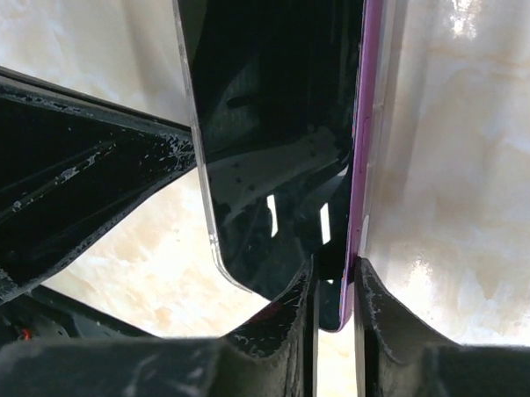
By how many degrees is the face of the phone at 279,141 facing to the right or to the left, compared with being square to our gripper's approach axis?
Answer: Left by 17°.
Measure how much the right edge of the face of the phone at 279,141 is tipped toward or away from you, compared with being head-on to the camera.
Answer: Toward by 26°.
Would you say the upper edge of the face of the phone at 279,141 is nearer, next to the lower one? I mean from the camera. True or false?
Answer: True.
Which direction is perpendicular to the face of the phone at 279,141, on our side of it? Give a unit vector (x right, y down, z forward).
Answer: x=-0.45, y=0.38, z=-0.81
